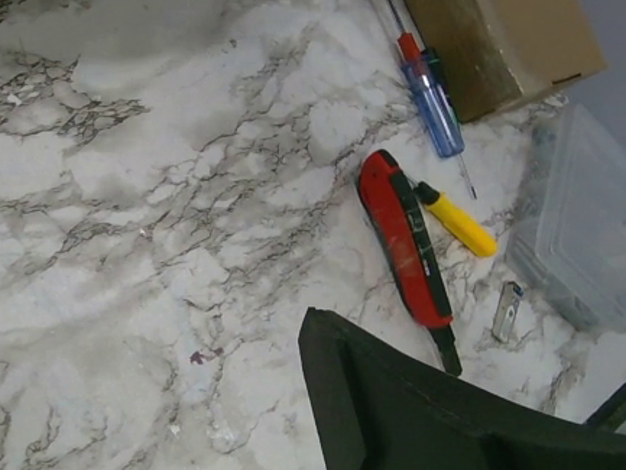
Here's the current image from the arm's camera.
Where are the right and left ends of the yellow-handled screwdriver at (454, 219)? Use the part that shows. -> (493, 254) and (416, 184)
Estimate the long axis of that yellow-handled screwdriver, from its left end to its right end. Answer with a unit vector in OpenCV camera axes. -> x=0.69, y=0.57, z=0.44
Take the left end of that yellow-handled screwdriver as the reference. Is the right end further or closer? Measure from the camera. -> Further
